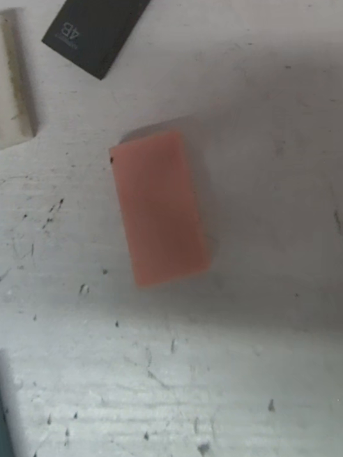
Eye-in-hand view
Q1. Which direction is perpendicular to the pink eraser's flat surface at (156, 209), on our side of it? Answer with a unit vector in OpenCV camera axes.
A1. [-0.11, 0.15, -0.98]

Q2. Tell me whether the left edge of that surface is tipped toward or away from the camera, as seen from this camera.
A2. away from the camera

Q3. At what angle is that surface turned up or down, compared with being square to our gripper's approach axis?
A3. 35 deg up

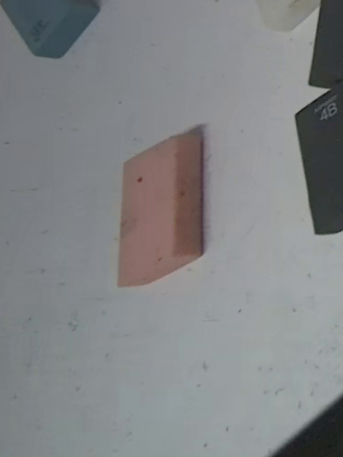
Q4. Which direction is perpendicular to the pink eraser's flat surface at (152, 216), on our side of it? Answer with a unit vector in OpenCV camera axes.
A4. [-0.82, -0.06, -0.57]

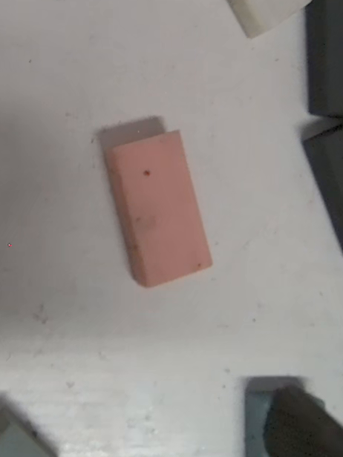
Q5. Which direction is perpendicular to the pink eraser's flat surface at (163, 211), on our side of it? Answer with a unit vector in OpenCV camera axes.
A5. [0.46, 0.07, -0.89]

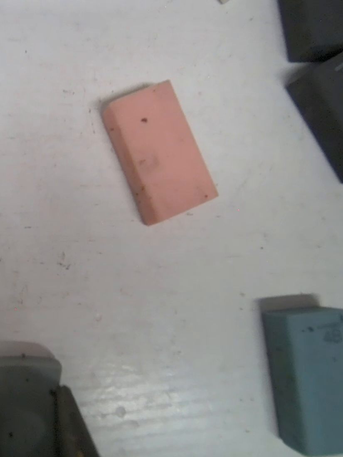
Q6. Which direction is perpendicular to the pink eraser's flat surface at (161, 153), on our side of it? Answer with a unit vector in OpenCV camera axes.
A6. [0.50, -0.12, -0.86]

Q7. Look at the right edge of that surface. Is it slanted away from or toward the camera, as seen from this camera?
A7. away from the camera

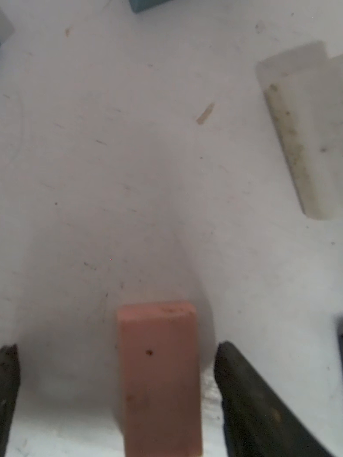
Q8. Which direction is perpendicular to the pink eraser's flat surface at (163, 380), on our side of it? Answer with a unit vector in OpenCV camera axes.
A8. [0.23, 0.15, -0.96]

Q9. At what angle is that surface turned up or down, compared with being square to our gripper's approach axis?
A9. 25 deg up

